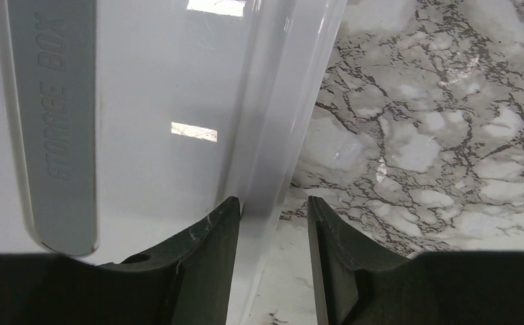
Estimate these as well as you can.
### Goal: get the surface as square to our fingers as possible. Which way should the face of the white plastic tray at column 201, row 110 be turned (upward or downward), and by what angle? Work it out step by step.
Normal (right, down, forward): (0.00, 0.42, -0.91)
Fingers: (0.05, -0.76, 0.65)
Result: Turn it downward by 24°

